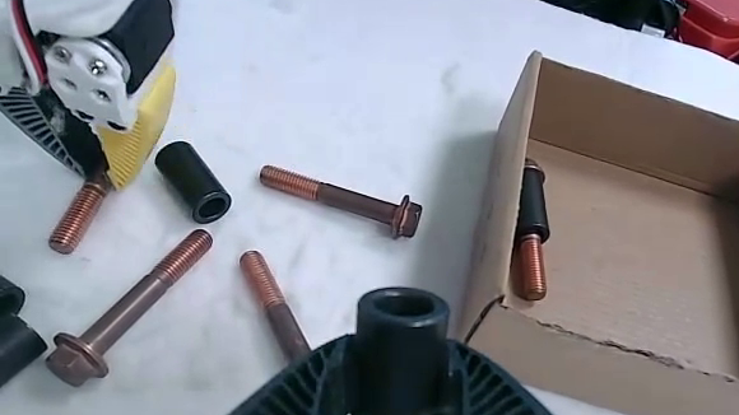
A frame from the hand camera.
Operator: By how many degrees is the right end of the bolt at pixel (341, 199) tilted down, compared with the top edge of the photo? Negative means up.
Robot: 18
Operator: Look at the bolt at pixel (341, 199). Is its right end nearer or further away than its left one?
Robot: nearer
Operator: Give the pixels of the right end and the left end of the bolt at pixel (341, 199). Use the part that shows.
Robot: (418, 223) and (260, 173)
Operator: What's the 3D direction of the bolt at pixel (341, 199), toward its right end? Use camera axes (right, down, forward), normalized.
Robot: (0.94, 0.30, -0.15)
